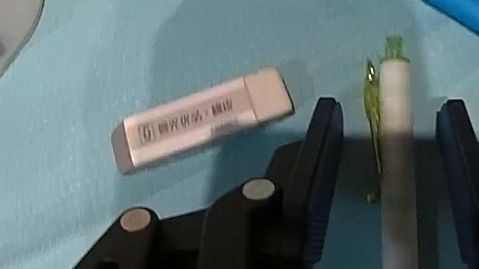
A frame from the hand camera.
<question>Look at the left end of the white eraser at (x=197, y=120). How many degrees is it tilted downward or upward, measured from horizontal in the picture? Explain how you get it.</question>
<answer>Ends: left (x=111, y=152); right (x=284, y=86)
Result: 21° down</answer>
